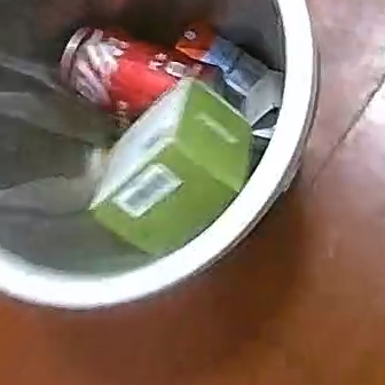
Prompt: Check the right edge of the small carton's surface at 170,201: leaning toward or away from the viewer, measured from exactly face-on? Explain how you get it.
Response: Normal (right, down, forward): [-0.30, 0.19, -0.94]
Result: Toward

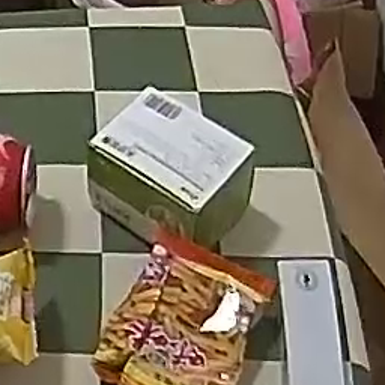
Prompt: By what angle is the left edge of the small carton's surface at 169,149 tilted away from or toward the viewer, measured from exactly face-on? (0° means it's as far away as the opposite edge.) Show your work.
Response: Normal (right, down, forward): [0.09, -0.67, -0.74]
Result: Toward by 5 degrees

